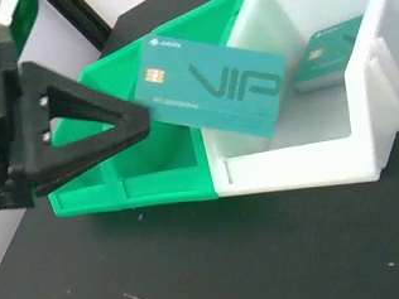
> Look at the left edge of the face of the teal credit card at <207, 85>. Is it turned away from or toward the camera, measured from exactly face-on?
Toward the camera
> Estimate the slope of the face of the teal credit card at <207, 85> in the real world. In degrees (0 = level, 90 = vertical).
56 deg
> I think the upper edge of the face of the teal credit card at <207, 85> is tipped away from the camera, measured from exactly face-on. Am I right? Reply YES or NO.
YES
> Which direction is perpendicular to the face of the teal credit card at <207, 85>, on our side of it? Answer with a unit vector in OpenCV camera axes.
(0.24, -0.34, -0.91)
